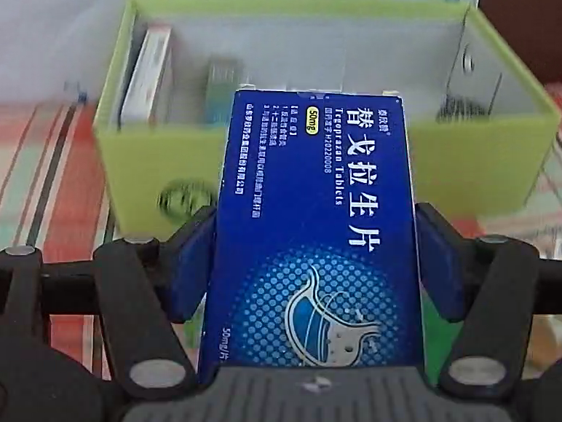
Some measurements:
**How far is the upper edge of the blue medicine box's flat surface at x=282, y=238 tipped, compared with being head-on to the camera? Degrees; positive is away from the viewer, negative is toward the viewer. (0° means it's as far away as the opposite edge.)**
28

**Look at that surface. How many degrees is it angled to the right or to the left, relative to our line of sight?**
left by 3°

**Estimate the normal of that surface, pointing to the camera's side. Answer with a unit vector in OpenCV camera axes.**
x=-0.05, y=-0.52, z=-0.86

